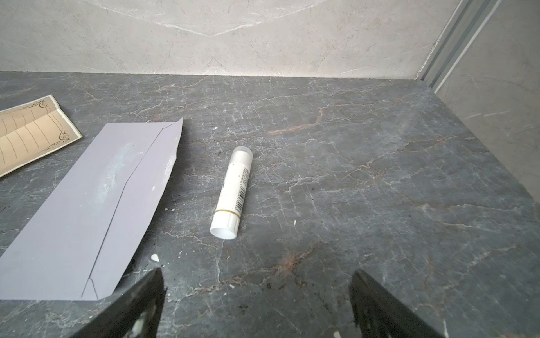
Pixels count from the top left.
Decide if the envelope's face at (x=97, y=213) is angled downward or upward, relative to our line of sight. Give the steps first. Normal (right, down, forward): x=0.03, y=-0.65, z=-0.76
Result: upward
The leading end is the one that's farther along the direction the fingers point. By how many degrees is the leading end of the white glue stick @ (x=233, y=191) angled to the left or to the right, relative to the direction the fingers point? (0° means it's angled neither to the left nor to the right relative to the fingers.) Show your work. Ends: upper (x=244, y=146); lower (x=221, y=238)
Axis, lower to upper (right, down, forward): x=0.10, y=-0.77, z=0.63
Fingers: x=-0.06, y=-0.45, z=0.89
Result: 9 degrees to the right
